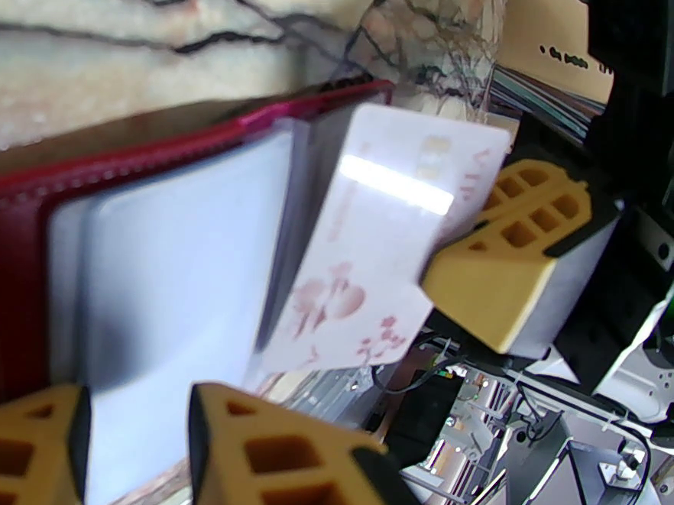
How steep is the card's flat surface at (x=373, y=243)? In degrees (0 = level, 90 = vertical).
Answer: 41 deg
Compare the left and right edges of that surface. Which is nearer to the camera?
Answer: Left
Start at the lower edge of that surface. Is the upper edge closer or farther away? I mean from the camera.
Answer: Closer
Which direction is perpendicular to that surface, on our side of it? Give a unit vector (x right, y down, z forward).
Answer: x=0.36, y=0.61, z=-0.70
